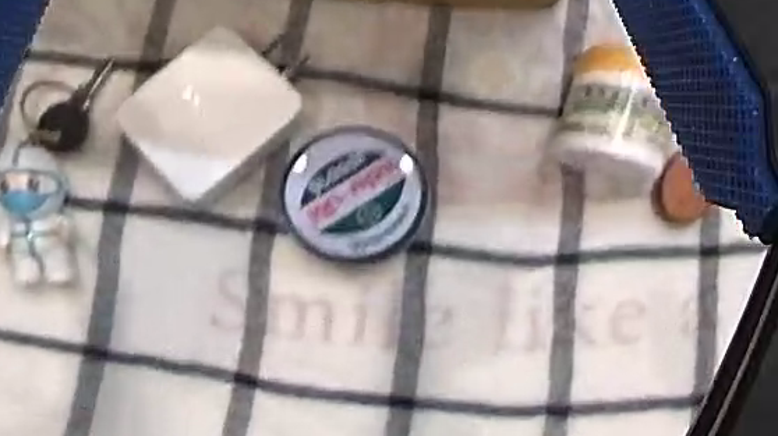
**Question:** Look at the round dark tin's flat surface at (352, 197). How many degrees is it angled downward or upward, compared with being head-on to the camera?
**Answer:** Upward by 7 deg.

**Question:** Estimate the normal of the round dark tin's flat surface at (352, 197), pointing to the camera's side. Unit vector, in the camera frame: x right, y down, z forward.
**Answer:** (0.02, -0.10, -0.99)

